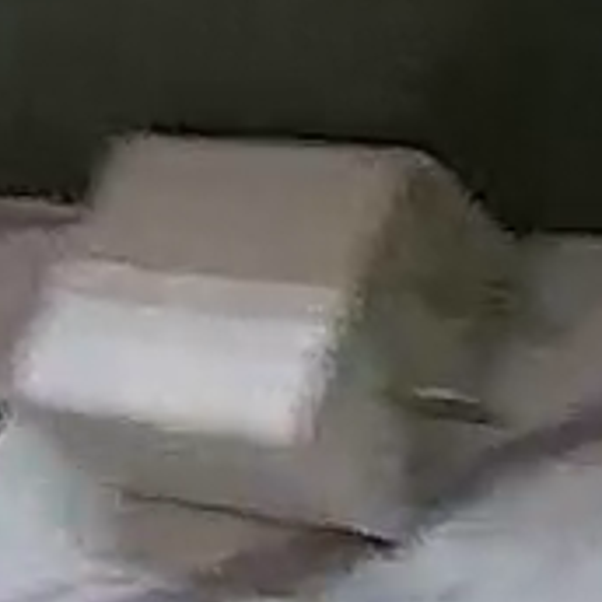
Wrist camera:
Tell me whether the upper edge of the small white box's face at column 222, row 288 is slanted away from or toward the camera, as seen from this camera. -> Away
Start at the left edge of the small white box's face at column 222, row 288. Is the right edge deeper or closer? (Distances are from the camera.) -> Closer
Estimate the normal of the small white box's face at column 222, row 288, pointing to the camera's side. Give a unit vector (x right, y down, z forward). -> x=-0.57, y=-0.52, z=-0.64
